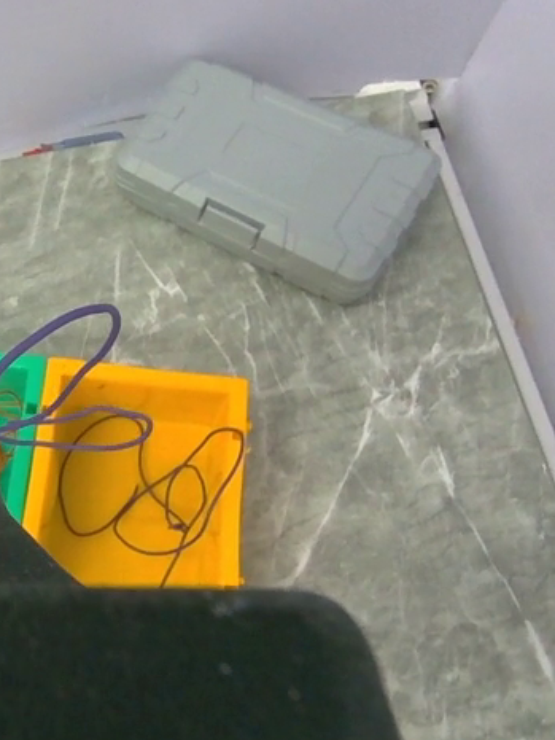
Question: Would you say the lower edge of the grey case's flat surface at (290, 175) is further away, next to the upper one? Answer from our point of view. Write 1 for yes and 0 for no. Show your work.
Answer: Normal (right, down, forward): [0.19, -0.30, -0.93]
Result: 0

